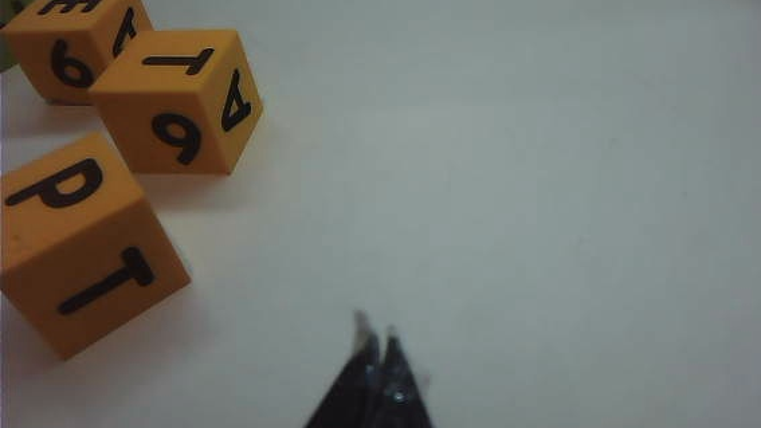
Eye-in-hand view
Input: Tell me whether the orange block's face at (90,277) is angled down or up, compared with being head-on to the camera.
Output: down
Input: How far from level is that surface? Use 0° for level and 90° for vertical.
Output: 89°
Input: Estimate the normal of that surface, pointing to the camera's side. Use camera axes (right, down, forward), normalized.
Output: [0.59, 0.53, -0.61]
